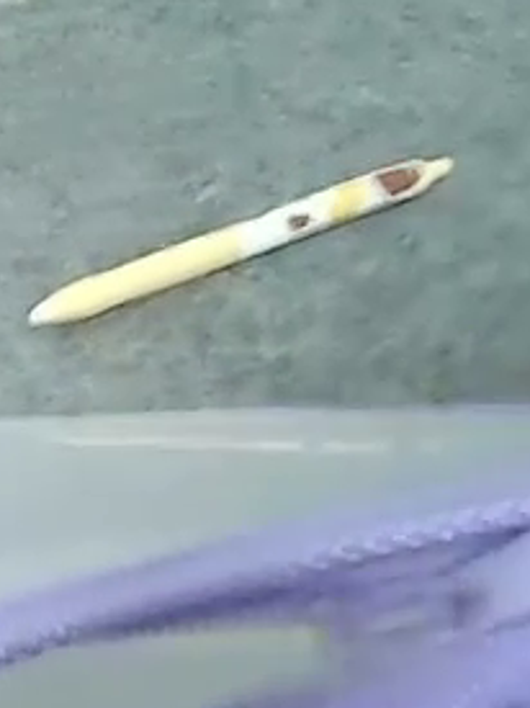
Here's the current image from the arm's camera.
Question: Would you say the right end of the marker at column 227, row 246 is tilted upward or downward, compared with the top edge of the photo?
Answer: Up

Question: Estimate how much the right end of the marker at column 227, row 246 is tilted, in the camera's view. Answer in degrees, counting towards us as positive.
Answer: -30

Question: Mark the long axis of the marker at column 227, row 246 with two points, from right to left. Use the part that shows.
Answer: column 451, row 162 and column 29, row 320

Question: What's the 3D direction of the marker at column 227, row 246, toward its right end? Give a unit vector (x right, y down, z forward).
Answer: x=0.82, y=-0.30, z=0.49

